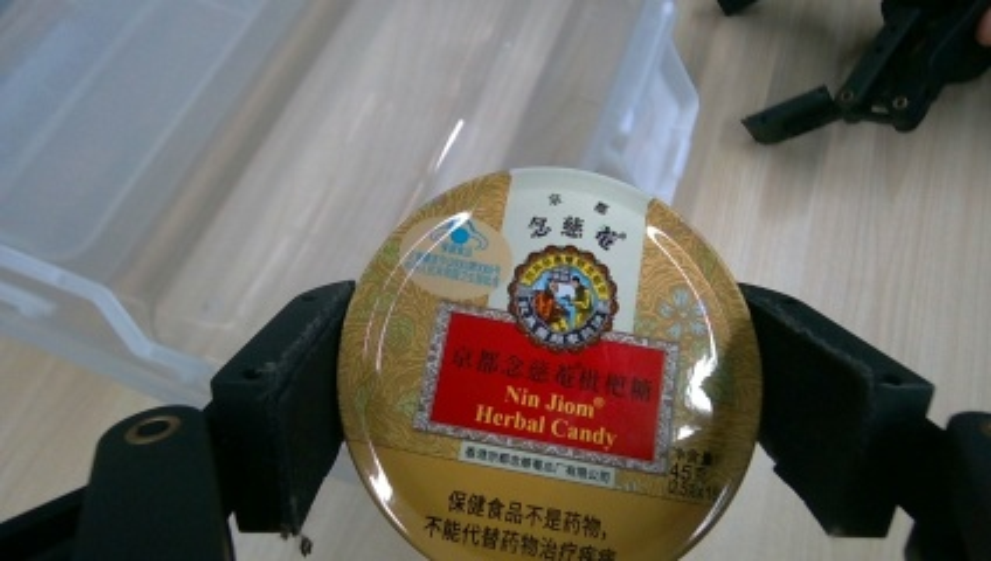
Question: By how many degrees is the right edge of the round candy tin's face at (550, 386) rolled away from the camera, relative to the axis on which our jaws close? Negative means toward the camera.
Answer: 0

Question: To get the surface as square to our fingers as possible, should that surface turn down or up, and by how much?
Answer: turn it 27 deg down

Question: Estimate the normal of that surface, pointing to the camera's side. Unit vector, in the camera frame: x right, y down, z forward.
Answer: (-0.01, -0.16, -0.99)

